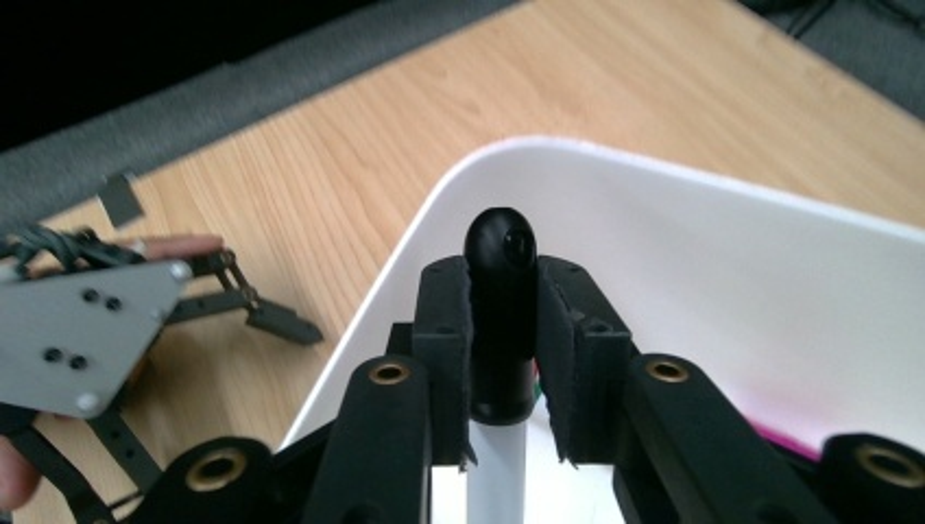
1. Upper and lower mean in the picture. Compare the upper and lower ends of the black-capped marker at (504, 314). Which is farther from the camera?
Lower
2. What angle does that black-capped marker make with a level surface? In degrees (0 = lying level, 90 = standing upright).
37 degrees
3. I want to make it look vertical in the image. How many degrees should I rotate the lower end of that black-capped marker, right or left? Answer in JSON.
{"turn": "none", "degrees": 0}
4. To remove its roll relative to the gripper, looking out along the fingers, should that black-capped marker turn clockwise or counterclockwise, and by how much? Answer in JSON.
{"turn": "clockwise", "degrees": 1}
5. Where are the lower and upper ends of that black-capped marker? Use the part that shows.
(503, 425) and (504, 208)
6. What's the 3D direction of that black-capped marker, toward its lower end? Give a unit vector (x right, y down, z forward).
(0.01, 0.99, 0.17)
